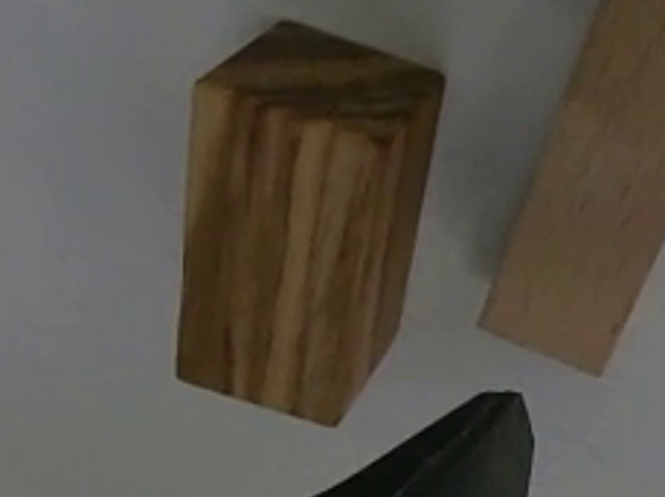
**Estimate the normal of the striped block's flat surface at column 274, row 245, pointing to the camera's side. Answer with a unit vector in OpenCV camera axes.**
x=-0.33, y=0.48, z=-0.81

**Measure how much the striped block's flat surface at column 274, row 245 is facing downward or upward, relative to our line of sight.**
31° downward.

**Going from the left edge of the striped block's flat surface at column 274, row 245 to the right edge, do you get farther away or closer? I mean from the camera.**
Closer.

